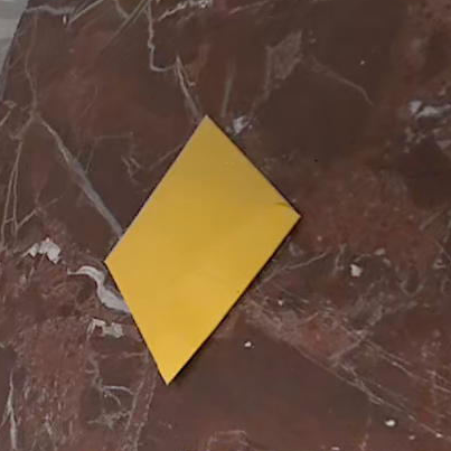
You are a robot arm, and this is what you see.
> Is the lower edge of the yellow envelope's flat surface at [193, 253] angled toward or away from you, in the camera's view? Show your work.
Normal (right, down, forward): (-0.68, -0.34, -0.65)
Result: toward
